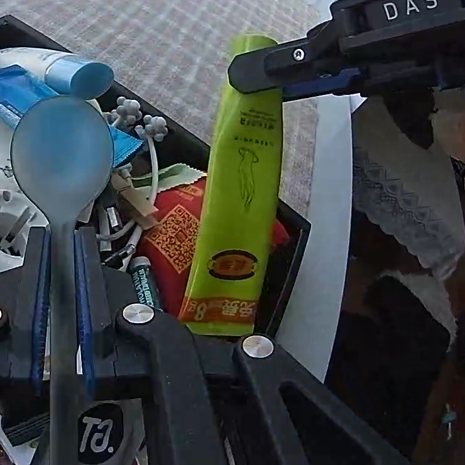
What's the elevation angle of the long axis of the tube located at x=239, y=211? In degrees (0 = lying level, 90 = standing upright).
37 degrees
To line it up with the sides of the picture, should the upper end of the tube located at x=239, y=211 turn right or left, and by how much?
Turn it 10 degrees left
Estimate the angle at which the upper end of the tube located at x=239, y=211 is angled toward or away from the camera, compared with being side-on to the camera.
5 degrees toward
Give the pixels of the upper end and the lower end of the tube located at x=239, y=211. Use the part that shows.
x=255, y=84 and x=209, y=335
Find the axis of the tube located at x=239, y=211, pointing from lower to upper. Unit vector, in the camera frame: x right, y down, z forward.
[0.18, -0.97, -0.13]
